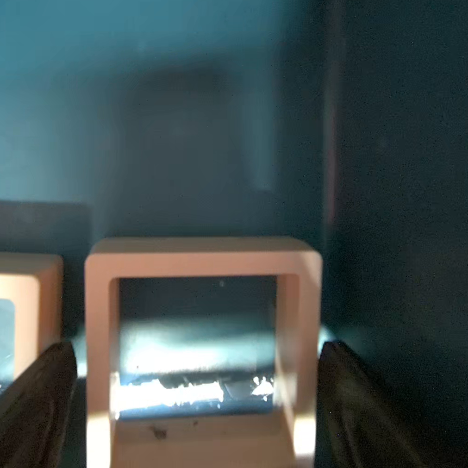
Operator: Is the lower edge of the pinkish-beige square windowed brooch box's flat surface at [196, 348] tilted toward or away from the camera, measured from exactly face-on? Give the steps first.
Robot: Normal (right, down, forward): [0.22, 0.19, -0.96]
Result: away
